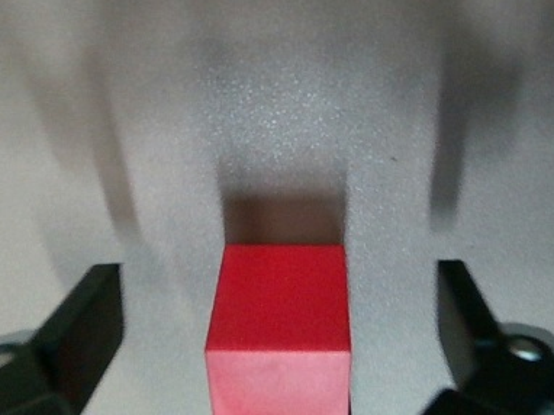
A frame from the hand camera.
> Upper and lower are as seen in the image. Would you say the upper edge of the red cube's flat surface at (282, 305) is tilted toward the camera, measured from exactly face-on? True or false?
False.
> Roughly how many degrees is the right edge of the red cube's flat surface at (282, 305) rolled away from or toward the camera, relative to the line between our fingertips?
0°.
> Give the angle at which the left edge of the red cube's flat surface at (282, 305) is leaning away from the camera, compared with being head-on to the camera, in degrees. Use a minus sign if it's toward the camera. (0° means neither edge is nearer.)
3
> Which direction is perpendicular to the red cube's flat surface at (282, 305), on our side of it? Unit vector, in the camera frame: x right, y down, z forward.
(-0.04, -0.77, -0.64)
